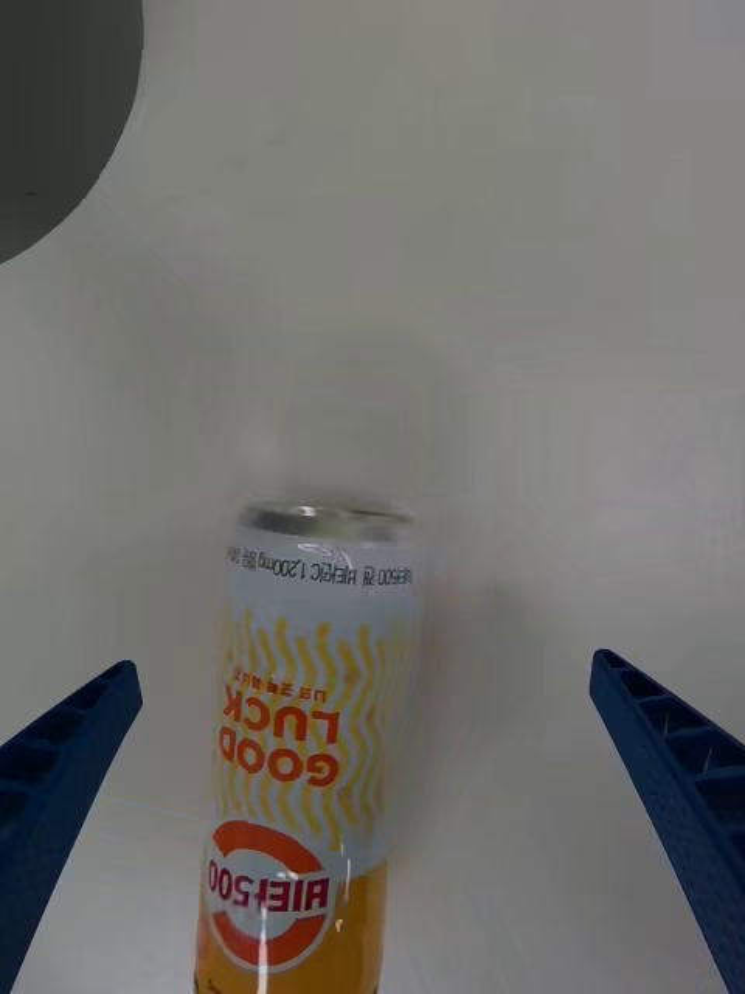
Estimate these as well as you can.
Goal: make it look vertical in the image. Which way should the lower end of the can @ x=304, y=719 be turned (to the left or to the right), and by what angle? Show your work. Ends: lower x=286, y=993; upper x=319, y=505
Result: turn it to the right by 4 deg
